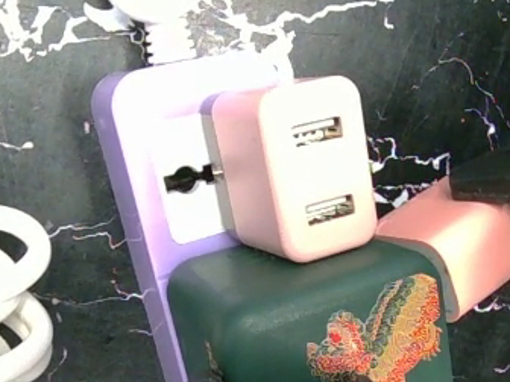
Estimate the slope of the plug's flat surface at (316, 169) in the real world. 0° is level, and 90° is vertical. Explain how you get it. Normal (right, down, forward): [0.34, 0.08, -0.94]
Up: [0.37, 0.10, -0.92]
Result: 2°.
